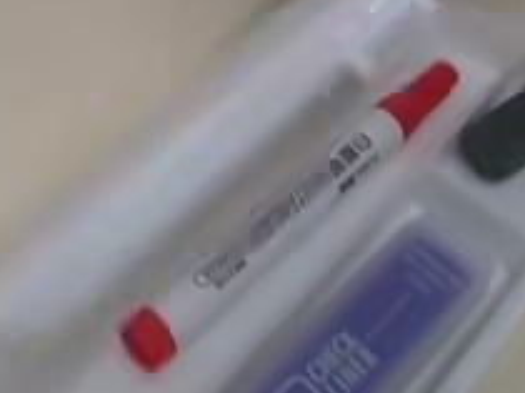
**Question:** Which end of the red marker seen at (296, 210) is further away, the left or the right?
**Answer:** the right end

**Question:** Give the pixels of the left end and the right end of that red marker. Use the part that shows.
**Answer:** (133, 359) and (452, 66)

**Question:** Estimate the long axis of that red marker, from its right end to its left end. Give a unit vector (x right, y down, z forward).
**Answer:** x=-0.68, y=0.58, z=-0.45

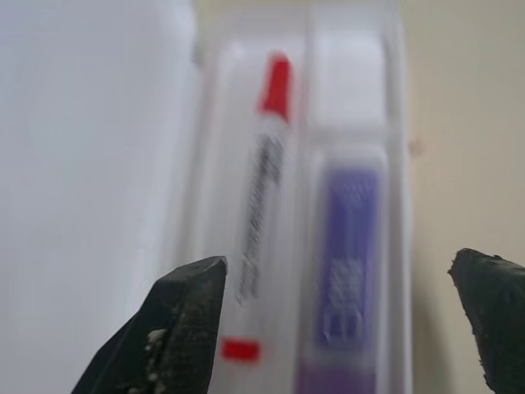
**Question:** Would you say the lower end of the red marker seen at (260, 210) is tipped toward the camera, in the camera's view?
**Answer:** yes

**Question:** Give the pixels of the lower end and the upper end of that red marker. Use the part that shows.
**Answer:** (237, 360) and (283, 55)

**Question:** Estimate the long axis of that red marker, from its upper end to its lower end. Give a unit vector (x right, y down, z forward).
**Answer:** x=-0.14, y=0.93, z=-0.34

